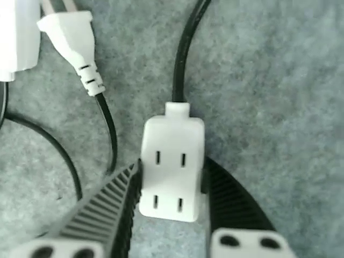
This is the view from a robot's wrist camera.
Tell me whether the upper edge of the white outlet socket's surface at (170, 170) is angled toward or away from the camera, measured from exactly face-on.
Toward
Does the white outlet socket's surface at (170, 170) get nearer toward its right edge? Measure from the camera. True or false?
True
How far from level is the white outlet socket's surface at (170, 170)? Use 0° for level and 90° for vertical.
9°
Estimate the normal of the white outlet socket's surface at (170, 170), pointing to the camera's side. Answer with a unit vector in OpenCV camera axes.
x=-0.15, y=0.10, z=-0.98
